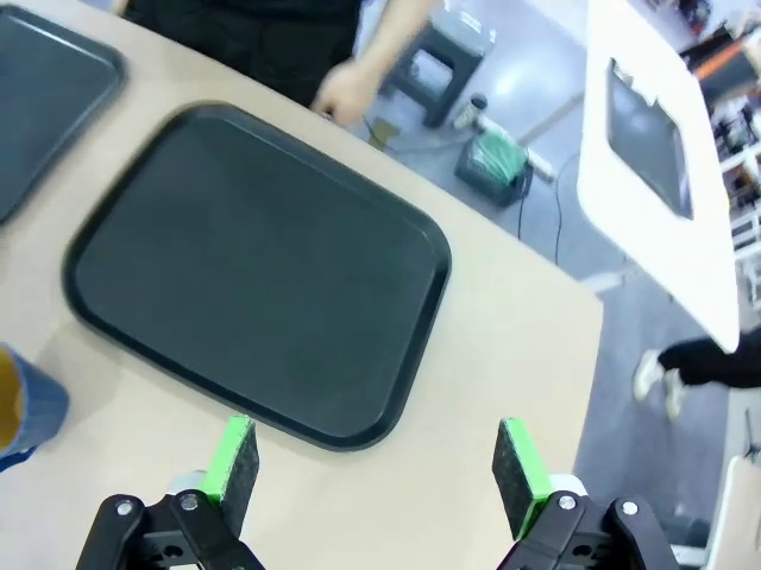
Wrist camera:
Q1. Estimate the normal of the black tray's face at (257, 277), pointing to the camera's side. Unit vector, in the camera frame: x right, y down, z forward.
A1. (0.37, -0.29, -0.88)

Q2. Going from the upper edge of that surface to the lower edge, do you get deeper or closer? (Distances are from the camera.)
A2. closer

